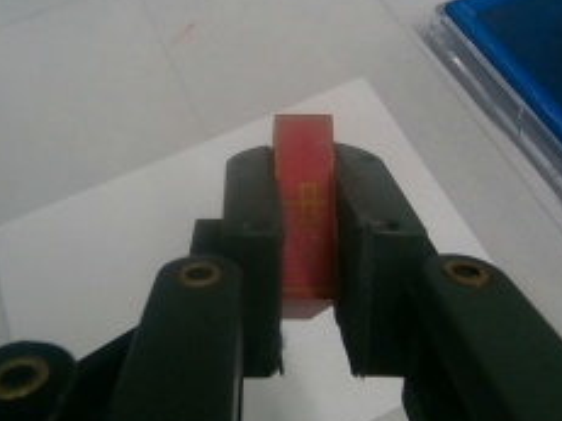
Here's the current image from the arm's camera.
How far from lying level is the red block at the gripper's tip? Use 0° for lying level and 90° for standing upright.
2°
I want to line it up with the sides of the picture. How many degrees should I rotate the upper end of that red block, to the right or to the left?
turn it 2° to the right
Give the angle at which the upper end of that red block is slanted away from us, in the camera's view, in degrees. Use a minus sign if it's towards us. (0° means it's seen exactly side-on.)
21
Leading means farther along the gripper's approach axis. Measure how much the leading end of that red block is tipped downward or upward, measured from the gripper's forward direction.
46° upward
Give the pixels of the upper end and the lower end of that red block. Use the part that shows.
(x=304, y=114) and (x=312, y=317)
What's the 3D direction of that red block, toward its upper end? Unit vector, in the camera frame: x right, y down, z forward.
[-0.01, -0.94, 0.35]
